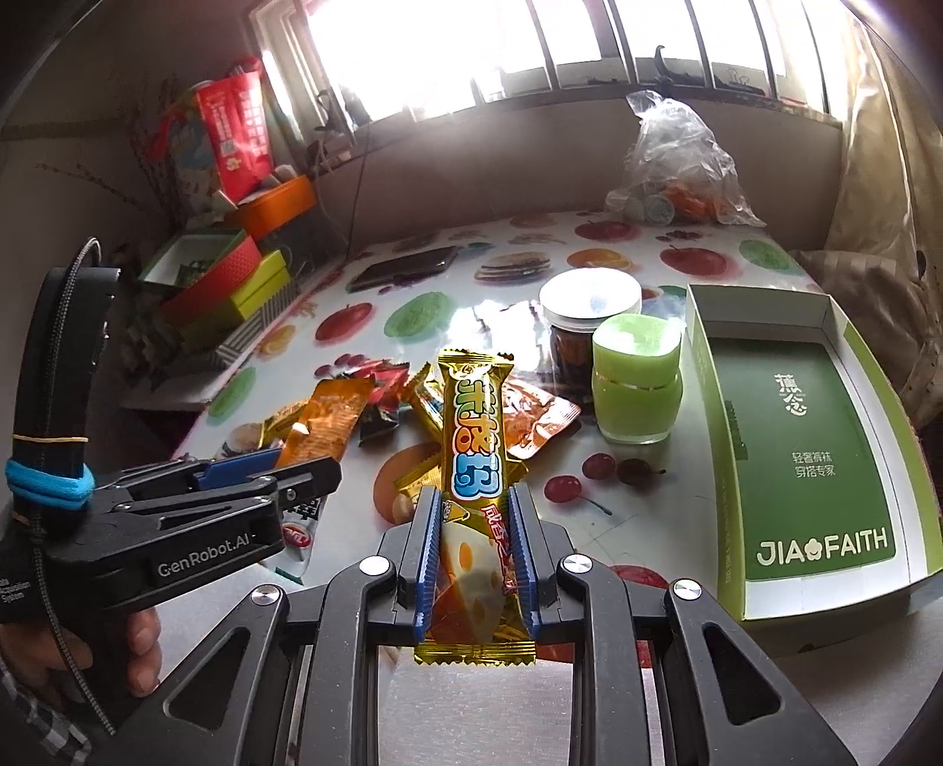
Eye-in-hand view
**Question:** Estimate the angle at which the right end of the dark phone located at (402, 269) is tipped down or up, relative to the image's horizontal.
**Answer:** 14° up

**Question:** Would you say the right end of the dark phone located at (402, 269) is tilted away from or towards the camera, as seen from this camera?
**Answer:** towards the camera

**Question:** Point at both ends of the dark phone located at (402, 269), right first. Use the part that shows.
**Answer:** (460, 255) and (345, 284)

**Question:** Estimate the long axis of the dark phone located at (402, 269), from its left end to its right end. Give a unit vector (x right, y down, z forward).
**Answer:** (0.93, -0.07, -0.35)

